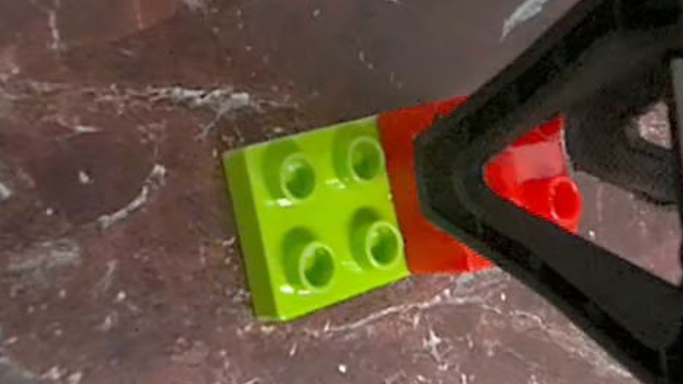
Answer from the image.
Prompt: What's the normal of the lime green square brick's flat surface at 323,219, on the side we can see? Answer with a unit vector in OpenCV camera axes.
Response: (0.46, -0.04, -0.88)

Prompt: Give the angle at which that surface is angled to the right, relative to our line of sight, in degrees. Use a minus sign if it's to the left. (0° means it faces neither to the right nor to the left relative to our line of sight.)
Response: 27

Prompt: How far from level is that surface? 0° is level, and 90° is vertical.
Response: 7°

